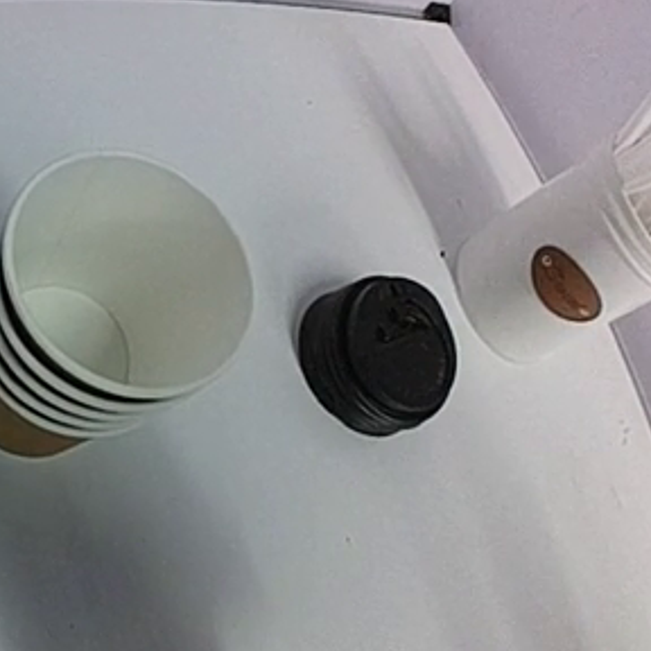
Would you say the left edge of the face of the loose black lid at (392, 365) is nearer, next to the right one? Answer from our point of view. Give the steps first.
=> Normal (right, down, forward): x=0.53, y=-0.27, z=-0.80
Result: yes
